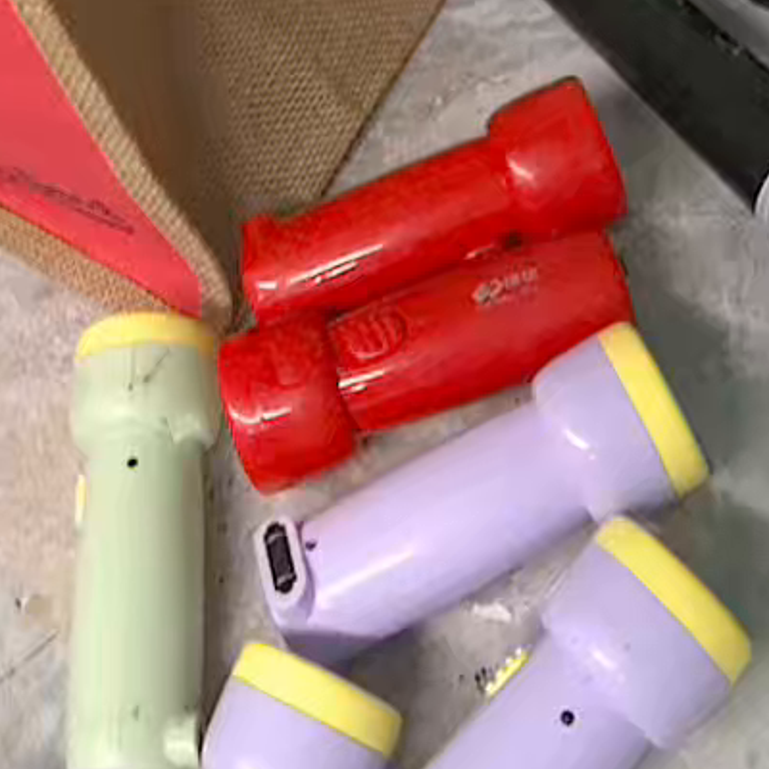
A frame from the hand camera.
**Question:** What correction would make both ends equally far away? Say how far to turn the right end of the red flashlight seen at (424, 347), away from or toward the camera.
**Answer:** turn it away from the camera by 6 deg

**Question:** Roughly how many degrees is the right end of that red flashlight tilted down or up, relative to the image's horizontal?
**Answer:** up by 23 deg

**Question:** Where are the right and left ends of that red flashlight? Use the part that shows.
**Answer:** (618, 264) and (229, 431)

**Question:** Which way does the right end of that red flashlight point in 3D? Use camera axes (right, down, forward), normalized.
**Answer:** x=0.92, y=-0.36, z=-0.14

